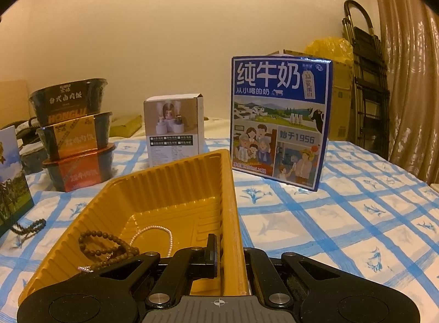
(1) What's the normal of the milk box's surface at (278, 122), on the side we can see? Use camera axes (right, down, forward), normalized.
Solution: (-0.56, 0.25, -0.79)
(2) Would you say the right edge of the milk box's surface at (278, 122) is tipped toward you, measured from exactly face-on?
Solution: yes
